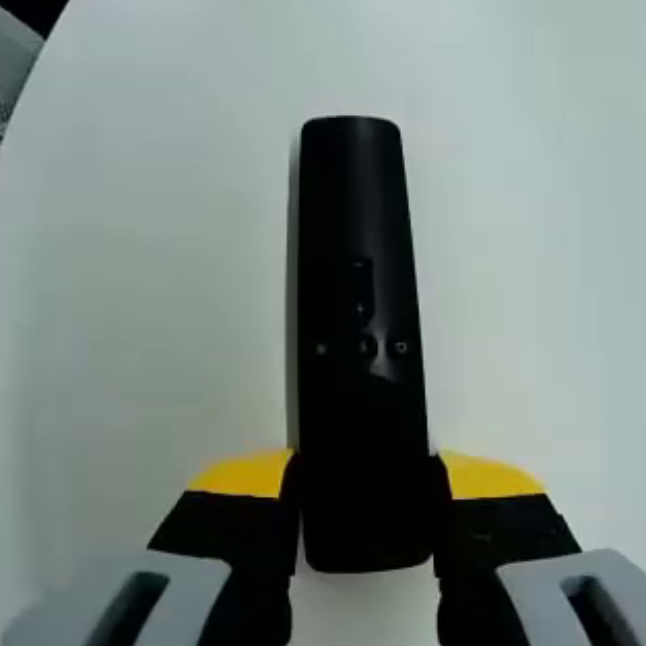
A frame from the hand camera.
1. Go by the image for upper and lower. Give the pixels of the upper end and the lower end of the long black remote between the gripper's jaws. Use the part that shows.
<346, 117> and <374, 571>
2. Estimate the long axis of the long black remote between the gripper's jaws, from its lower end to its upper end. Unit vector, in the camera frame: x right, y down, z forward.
(-0.03, -0.97, 0.25)
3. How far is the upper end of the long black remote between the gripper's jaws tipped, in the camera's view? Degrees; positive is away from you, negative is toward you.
15
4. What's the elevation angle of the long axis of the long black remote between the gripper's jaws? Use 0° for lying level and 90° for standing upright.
1 degree.
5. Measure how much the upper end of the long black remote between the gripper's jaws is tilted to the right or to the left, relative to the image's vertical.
Left by 4 degrees.
